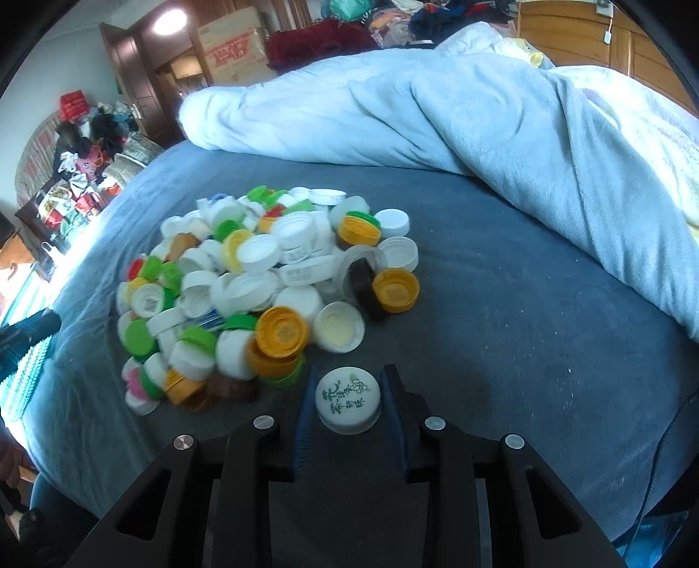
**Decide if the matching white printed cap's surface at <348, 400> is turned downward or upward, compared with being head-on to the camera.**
Up

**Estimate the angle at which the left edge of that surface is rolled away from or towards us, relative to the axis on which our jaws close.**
Away by 5°

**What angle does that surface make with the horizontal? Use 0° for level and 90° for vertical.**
6°

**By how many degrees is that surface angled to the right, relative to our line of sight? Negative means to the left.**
-4

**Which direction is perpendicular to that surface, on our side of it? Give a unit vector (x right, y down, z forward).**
(-0.07, -0.63, -0.77)

